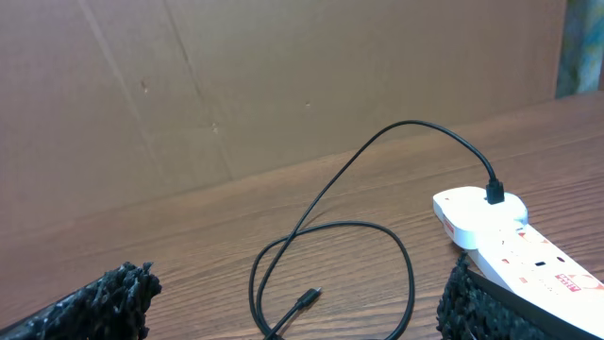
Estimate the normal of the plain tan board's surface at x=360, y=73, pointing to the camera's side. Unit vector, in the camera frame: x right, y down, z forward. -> [0.02, 0.41, -0.91]
